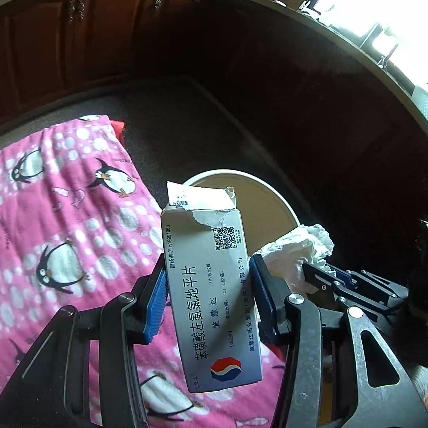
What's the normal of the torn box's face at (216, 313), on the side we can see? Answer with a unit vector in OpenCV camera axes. [0.18, -0.31, -0.93]
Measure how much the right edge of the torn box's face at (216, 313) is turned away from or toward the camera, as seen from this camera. 11 deg away from the camera
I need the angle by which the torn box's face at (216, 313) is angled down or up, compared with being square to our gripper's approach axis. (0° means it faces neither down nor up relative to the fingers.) 34 deg up
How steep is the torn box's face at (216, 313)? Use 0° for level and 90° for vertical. 11 deg
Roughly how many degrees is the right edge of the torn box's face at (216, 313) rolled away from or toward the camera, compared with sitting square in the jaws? 9 deg away from the camera
